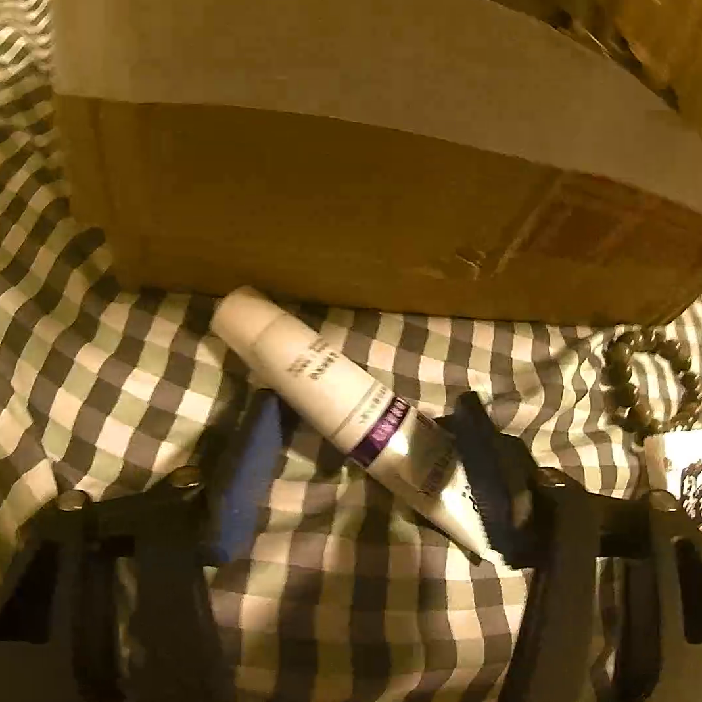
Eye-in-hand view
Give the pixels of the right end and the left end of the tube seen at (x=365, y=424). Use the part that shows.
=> (x=508, y=544) and (x=230, y=291)
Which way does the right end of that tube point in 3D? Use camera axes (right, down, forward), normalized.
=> [0.73, 0.68, -0.06]
